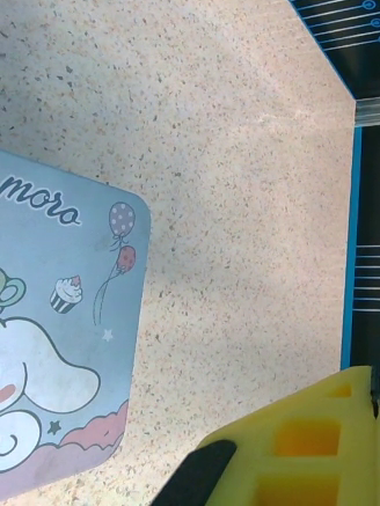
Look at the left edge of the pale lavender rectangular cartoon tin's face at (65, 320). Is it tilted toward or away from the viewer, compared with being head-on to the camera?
Toward
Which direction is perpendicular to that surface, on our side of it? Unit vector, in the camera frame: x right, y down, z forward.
[0.77, 0.00, -0.63]
